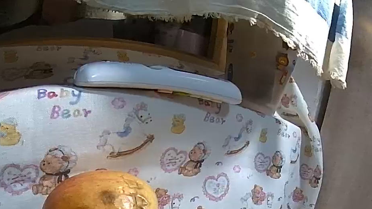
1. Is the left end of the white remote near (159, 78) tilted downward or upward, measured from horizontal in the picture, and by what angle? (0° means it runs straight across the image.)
8° upward.
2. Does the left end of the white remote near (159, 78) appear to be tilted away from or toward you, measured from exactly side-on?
Toward me.
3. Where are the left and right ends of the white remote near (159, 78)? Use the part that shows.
(73, 74) and (242, 97)
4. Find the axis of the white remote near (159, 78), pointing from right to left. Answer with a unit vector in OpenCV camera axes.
(-0.86, -0.12, -0.50)
